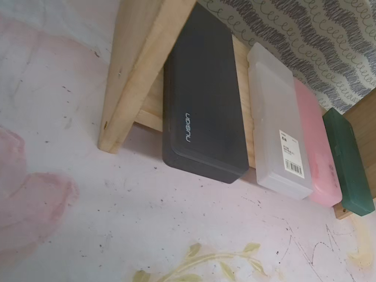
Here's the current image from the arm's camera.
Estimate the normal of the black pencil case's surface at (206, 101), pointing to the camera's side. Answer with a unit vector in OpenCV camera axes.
[0.44, -0.56, -0.70]

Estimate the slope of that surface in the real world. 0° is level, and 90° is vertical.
1 degree

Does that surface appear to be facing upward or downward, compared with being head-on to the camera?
upward

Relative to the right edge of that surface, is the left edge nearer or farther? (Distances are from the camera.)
nearer

